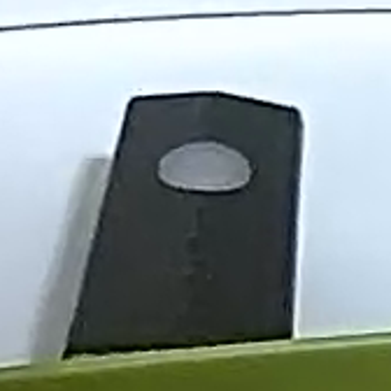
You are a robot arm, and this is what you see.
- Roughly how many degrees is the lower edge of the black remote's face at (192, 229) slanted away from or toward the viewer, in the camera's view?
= toward the viewer by 56 degrees
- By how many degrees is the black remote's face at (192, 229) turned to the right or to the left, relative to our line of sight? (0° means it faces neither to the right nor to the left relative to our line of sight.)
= to the left by 1 degree
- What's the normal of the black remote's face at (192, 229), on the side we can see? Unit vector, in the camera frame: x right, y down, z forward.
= (0.00, -0.84, -0.54)
